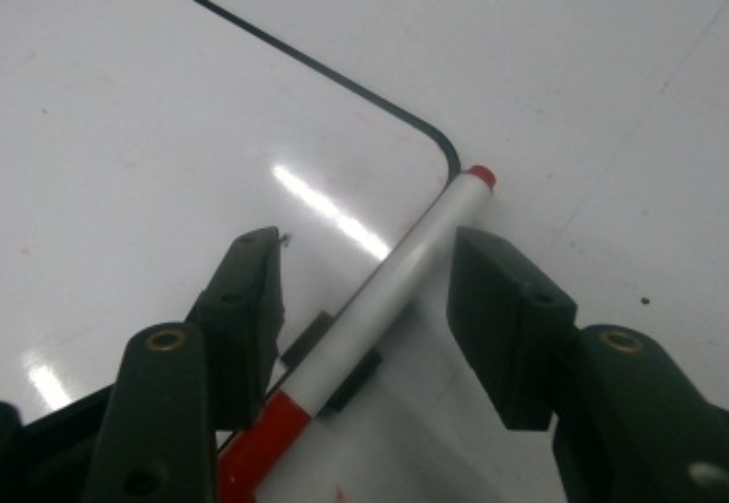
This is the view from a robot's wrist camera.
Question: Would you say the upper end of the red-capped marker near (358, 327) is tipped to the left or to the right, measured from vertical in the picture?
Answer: To the right.

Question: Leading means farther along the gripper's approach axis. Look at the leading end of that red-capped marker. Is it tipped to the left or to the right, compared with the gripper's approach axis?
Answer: To the right.

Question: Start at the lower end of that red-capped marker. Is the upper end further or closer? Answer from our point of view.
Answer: Further.

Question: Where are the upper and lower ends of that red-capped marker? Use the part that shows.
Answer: (486, 166) and (219, 500)

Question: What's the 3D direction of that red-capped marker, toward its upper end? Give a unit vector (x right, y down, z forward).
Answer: [0.60, -0.70, 0.39]

